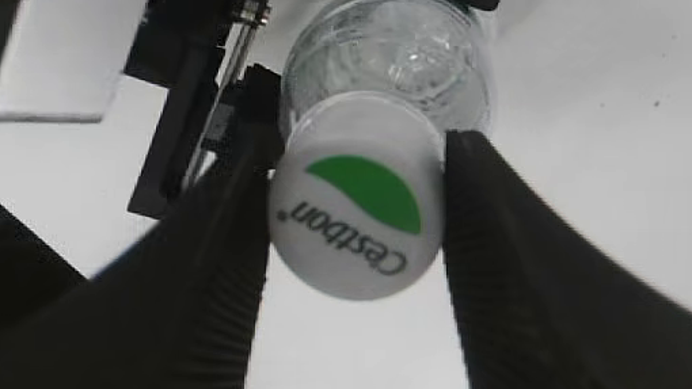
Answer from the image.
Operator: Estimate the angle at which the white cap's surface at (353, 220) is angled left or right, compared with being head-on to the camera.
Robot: 0°
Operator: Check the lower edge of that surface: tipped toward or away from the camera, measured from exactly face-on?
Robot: Away from the camera
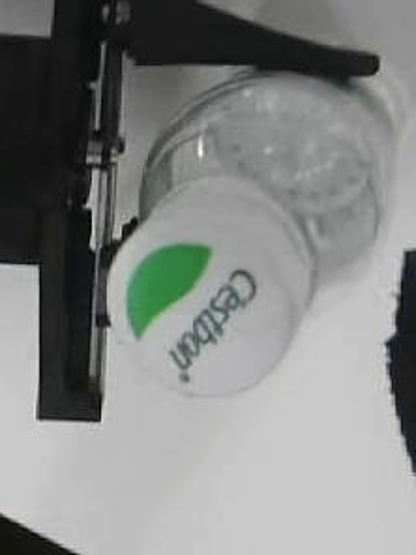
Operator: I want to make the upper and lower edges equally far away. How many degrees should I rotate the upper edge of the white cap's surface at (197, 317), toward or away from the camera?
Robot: Turn it 21° away from the camera
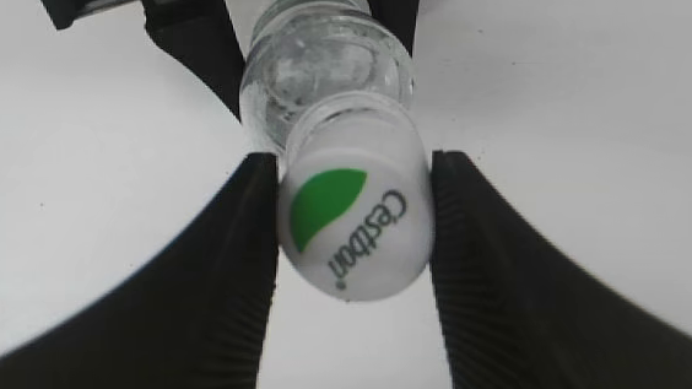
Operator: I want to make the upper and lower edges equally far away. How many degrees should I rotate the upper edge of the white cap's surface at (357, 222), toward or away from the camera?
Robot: Turn it 22° away from the camera
